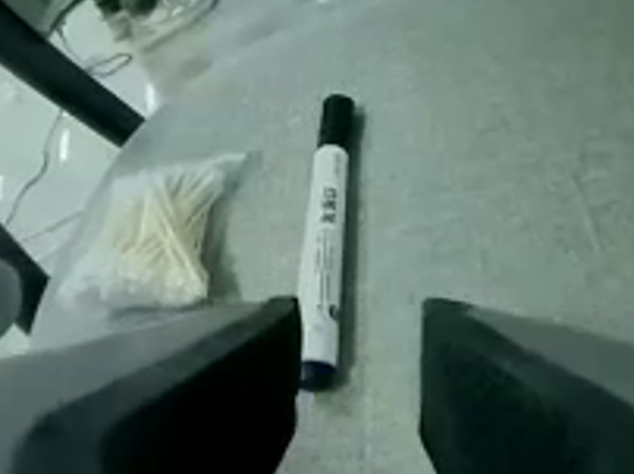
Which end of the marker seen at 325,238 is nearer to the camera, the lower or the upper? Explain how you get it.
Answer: Ends: upper 337,95; lower 314,391
Axis, lower to upper (right, down, forward): x=0.08, y=-0.84, z=0.54
Result: the lower end
